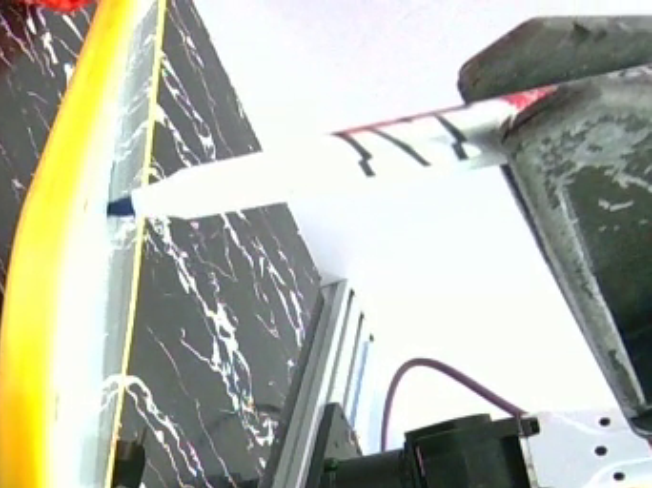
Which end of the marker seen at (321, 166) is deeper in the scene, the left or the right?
Right.
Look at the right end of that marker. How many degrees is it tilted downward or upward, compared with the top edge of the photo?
13 degrees up.
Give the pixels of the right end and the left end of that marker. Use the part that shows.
(589, 104) and (108, 214)
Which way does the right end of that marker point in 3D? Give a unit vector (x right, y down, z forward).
[0.95, -0.17, 0.27]
